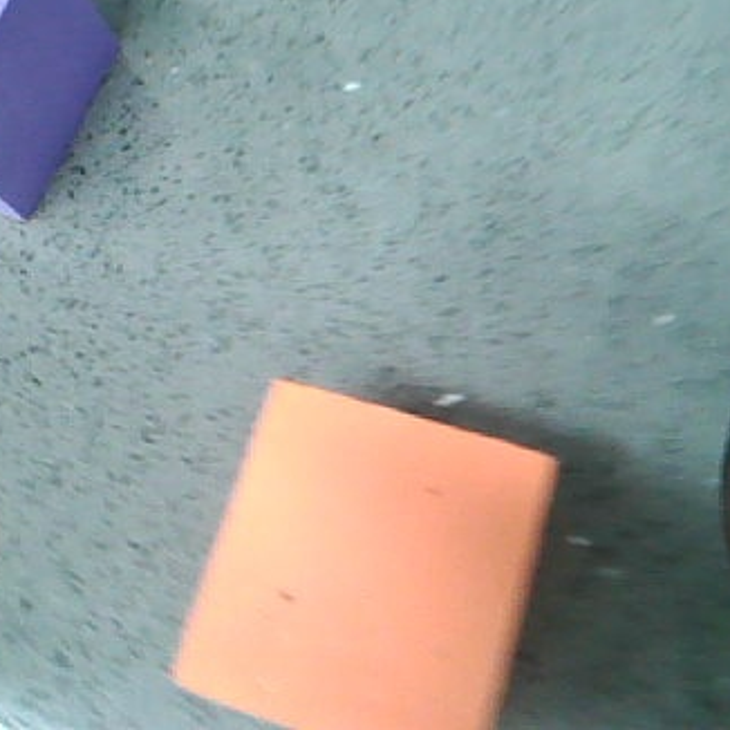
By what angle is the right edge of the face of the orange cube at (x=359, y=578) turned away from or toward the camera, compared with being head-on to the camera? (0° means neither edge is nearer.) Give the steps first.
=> Normal (right, down, forward): (-0.10, -0.21, -0.97)
Result: 6° toward
